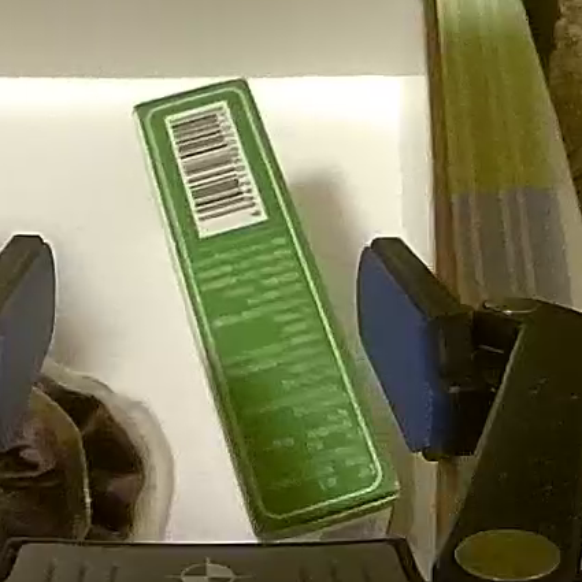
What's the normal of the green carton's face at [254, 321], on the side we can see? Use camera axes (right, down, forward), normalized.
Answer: (-0.06, -0.46, -0.89)
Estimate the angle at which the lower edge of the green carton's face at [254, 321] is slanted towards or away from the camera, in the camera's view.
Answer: Towards by 26°
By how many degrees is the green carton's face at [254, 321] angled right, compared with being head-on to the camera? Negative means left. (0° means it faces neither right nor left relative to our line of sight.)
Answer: -6
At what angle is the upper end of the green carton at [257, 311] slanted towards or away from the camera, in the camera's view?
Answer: Away by 28°
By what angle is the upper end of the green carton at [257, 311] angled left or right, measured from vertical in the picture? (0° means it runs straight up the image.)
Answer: Left by 16°
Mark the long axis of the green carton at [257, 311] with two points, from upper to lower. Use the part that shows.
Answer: [195, 88] and [320, 533]
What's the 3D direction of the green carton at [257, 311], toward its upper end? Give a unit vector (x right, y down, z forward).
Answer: (-0.26, -0.85, 0.46)
